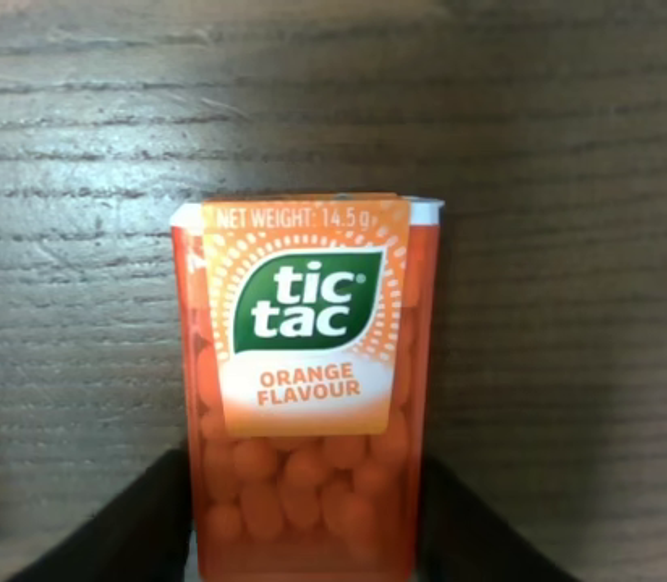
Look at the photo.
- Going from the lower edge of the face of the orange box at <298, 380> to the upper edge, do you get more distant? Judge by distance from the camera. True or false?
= False
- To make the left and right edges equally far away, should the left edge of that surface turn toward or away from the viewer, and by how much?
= Turn it 2° away from the viewer
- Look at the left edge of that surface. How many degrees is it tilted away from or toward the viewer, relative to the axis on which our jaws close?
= 4° toward
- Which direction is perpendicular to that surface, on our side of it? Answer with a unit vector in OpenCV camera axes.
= [0.09, 0.20, -0.98]
